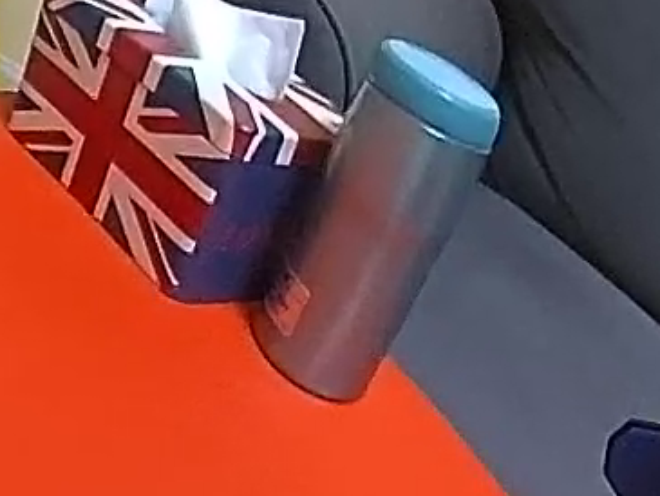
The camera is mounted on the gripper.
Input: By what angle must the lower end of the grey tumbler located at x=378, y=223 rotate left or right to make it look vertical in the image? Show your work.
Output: Ends: lower x=294, y=381; upper x=450, y=62
Result: turn it 26° right
